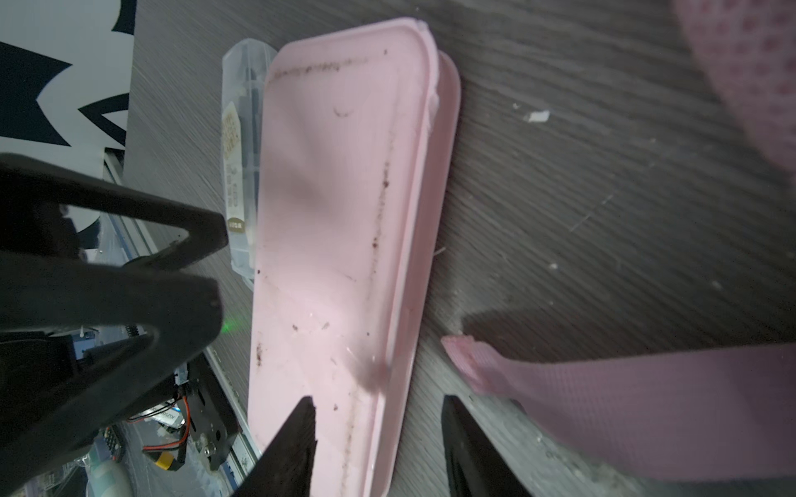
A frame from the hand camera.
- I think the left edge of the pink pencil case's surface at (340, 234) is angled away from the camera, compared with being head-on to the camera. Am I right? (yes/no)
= Yes
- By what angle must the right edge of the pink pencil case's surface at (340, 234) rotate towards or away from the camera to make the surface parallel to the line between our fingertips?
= Turn it away from the camera by 34°
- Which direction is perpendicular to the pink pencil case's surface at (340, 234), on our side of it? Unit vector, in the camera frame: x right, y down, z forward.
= x=-0.51, y=0.10, z=-0.86
